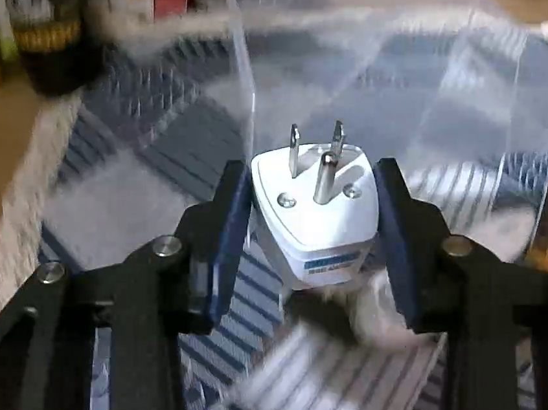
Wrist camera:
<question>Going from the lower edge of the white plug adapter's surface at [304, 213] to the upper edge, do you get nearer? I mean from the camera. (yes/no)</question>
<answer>no</answer>
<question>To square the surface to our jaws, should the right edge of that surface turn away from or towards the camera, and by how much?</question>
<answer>turn it 1 degree towards the camera</answer>
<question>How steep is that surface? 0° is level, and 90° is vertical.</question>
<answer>12 degrees</answer>
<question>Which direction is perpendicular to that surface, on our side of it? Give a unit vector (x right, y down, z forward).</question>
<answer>x=-0.04, y=-0.46, z=-0.89</answer>
